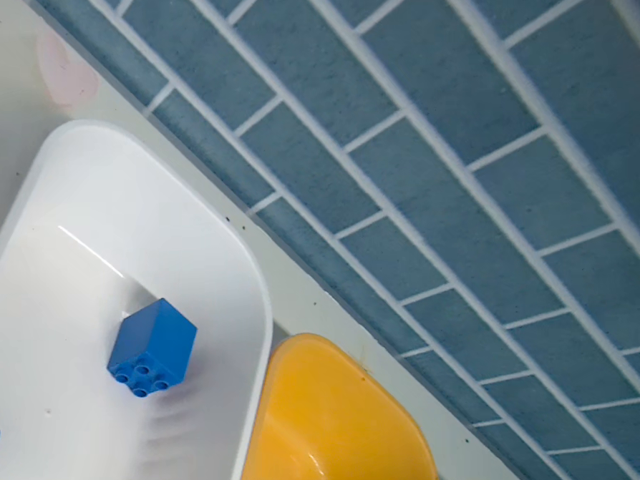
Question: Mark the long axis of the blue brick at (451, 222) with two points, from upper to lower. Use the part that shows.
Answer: (377, 132) and (530, 320)

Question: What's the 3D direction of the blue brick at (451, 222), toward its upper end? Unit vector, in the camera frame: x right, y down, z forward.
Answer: [-0.54, -0.61, -0.58]

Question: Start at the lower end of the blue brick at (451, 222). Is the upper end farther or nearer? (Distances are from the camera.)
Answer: Nearer

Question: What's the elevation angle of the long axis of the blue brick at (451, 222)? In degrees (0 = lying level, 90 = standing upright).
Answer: 3 degrees

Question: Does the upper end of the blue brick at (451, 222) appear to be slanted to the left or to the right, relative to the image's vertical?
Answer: To the left

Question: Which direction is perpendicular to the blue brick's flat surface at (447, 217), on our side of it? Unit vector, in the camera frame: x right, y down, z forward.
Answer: [-0.05, 0.71, -0.70]

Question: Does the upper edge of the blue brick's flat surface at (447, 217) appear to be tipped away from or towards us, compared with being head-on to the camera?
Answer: Towards us

